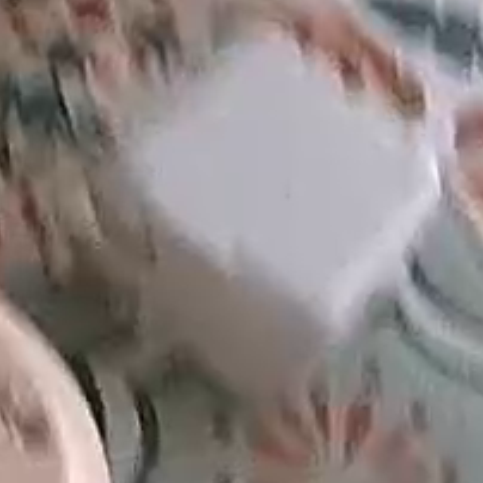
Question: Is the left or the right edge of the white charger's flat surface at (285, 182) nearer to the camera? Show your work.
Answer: Normal (right, down, forward): [0.28, -0.53, -0.80]
Result: The left edge.

